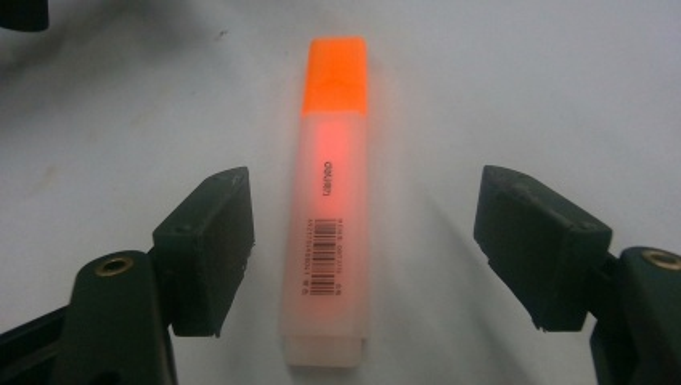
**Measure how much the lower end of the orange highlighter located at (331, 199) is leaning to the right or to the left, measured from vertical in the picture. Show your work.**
Ends: lower (325, 366); upper (336, 36)
Result: 2° left

